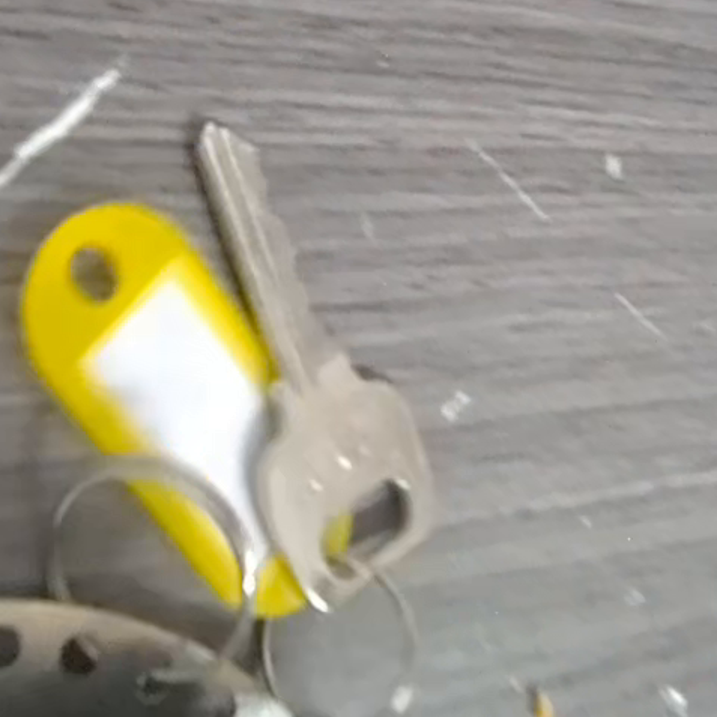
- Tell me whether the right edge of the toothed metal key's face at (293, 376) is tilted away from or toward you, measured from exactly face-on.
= Away.
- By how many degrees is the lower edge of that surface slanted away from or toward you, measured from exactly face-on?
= Toward by 7°.
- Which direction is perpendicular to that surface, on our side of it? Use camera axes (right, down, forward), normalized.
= (0.57, -0.13, -0.81)
